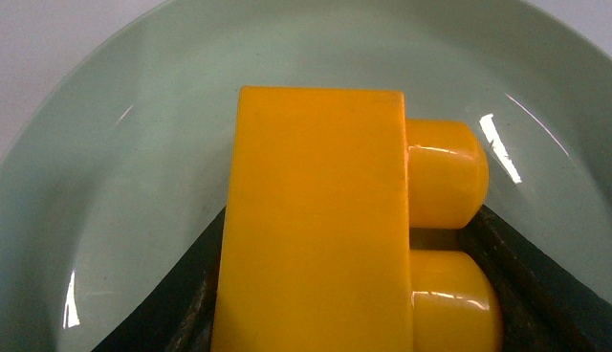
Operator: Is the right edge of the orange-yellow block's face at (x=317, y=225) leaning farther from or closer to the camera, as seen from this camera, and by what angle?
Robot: Farther by 2 degrees.
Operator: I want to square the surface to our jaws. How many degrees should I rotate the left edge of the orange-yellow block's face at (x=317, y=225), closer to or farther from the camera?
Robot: Turn it farther from the camera by 3 degrees.
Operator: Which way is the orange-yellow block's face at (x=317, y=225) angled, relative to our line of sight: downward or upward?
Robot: Up.
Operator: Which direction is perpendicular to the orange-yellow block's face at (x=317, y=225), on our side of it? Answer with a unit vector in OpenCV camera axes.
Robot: x=0.01, y=-0.27, z=-0.96
